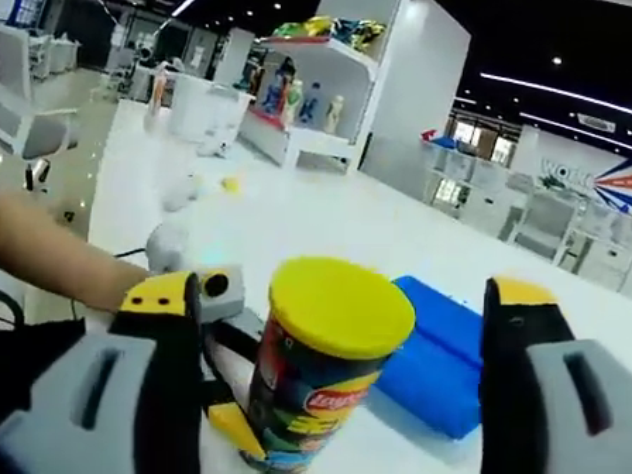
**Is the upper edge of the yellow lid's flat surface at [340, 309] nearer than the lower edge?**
no

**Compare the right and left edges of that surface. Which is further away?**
right

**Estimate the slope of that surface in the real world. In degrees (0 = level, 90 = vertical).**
6 deg

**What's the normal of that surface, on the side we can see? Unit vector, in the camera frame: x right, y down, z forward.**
(0.25, -0.82, -0.52)

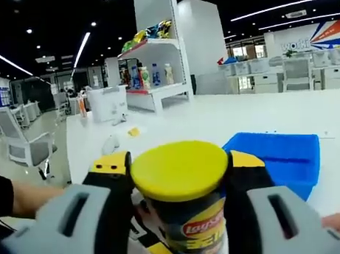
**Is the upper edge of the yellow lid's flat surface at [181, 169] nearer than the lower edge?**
no

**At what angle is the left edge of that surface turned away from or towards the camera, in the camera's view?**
5 deg away

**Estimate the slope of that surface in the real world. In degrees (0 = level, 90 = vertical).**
8 deg

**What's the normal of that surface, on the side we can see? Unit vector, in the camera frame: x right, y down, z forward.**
(-0.09, -0.90, -0.43)

